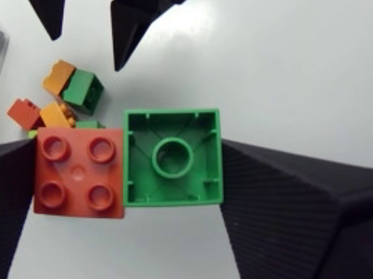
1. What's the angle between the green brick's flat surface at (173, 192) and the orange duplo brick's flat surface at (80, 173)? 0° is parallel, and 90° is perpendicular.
7°.
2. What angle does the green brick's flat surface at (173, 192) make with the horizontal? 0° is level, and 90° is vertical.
12°.
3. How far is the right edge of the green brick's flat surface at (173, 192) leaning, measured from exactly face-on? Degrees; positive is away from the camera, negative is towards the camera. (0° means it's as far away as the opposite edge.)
6
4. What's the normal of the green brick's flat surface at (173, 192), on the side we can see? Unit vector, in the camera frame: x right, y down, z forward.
x=0.14, y=-0.09, z=-0.99
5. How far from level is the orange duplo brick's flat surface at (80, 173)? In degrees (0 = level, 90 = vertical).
14°.
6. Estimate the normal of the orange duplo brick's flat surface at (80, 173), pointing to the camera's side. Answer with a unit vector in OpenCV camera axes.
x=0.07, y=0.01, z=-1.00
